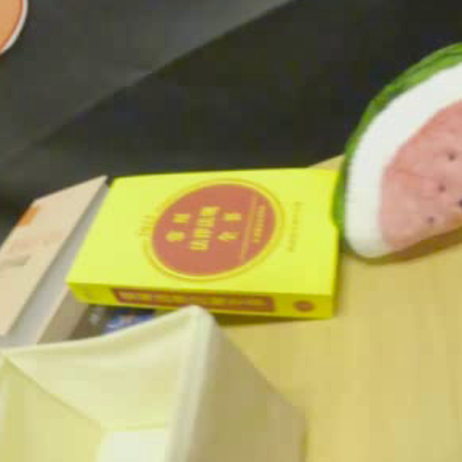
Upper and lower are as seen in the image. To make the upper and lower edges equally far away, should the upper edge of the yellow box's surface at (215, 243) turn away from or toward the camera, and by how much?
turn it 41 degrees toward the camera
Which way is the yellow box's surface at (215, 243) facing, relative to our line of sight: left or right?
left
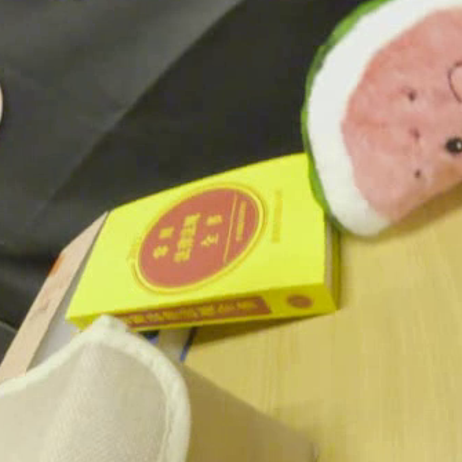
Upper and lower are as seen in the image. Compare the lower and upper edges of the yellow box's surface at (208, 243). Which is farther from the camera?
the upper edge
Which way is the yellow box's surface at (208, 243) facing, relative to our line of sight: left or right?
left
